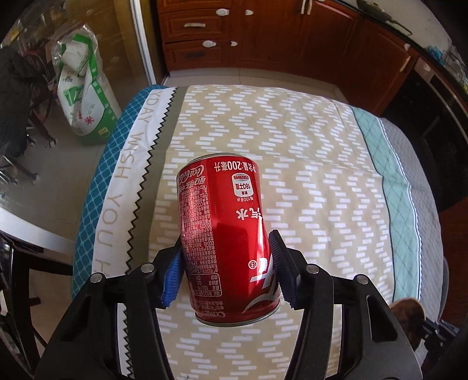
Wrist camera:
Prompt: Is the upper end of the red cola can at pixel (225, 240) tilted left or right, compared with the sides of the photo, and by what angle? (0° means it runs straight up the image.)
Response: 9 degrees left

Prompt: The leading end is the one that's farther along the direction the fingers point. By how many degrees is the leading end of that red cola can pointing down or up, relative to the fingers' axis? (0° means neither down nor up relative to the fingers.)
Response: 58 degrees up

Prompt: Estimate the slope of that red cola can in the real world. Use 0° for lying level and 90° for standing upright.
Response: 7 degrees

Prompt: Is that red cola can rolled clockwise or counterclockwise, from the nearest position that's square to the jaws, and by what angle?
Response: 11 degrees counterclockwise

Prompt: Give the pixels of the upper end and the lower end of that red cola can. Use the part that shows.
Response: (212, 154) and (240, 325)

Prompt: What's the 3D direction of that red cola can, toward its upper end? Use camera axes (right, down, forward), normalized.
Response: (-0.17, -0.95, 0.28)

